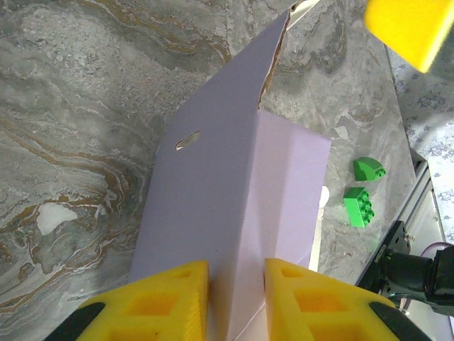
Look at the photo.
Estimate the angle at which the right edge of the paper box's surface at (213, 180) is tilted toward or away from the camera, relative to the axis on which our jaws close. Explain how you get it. Normal (right, down, forward): x=-0.86, y=-0.26, z=-0.45
Line between the fingertips: x=1.00, y=0.00, z=-0.03
Result: 57° toward the camera
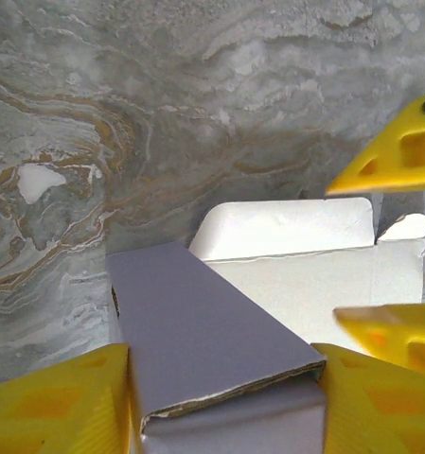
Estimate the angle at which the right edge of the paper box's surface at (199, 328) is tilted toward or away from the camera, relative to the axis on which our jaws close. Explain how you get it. Normal (right, down, forward): x=-0.08, y=-0.98, z=-0.16
Line between the fingertips: x=1.00, y=0.00, z=-0.02
Result: 4° toward the camera
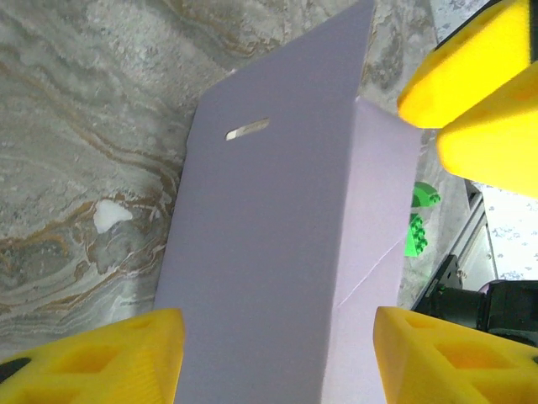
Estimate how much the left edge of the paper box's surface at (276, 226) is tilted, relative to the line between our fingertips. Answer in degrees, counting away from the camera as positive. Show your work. Normal (right, down, forward): x=-0.72, y=-0.24, z=-0.65
Line between the fingertips: x=1.00, y=0.00, z=-0.03
Result: 45
